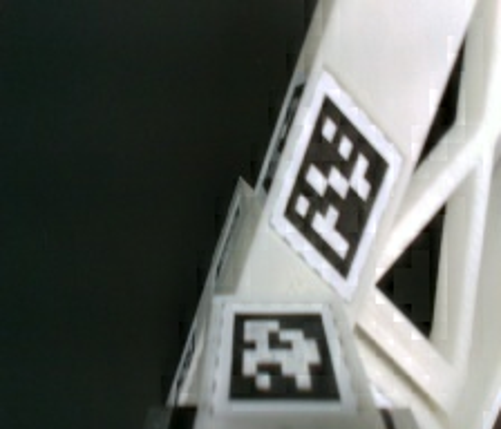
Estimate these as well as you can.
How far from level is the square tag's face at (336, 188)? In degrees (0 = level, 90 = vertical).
3 degrees

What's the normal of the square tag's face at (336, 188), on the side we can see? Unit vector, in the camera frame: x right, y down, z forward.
[0.07, 0.11, -0.99]

